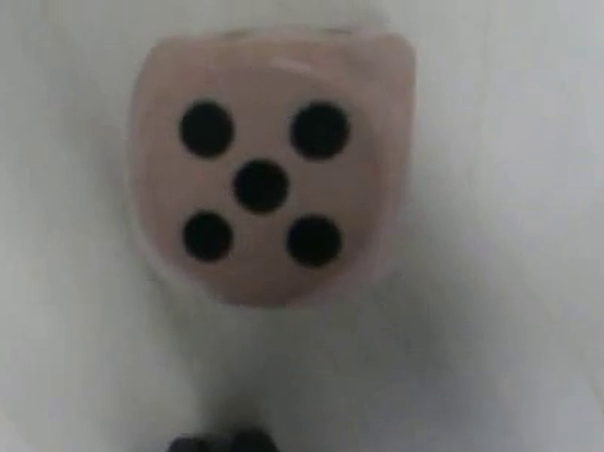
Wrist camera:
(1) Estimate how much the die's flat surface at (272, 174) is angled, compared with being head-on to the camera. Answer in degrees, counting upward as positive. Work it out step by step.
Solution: Normal (right, down, forward): (-0.08, 0.22, -0.97)
Result: -9
